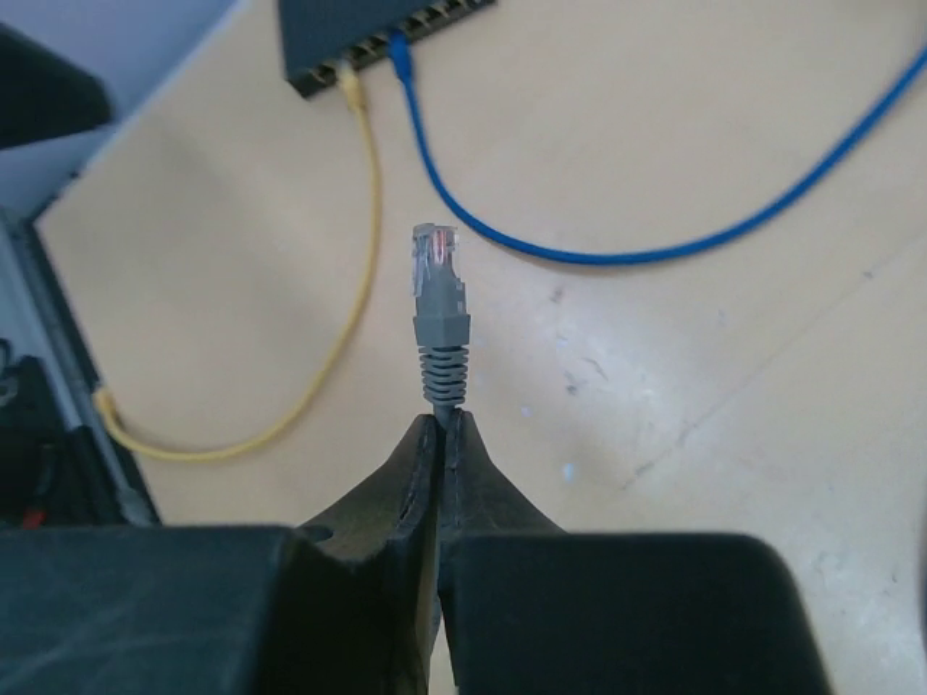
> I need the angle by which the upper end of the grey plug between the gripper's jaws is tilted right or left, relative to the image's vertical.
left by 5°
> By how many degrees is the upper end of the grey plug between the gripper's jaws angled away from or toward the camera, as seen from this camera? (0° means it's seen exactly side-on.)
toward the camera by 2°
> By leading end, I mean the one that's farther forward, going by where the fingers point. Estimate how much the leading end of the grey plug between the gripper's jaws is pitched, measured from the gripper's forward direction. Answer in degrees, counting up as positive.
45
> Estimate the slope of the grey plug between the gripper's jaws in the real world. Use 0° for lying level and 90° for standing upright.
21°
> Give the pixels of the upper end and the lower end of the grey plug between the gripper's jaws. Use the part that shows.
(430, 223) and (450, 425)
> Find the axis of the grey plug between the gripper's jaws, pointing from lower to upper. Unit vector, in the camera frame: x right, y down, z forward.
[-0.09, -0.99, -0.07]
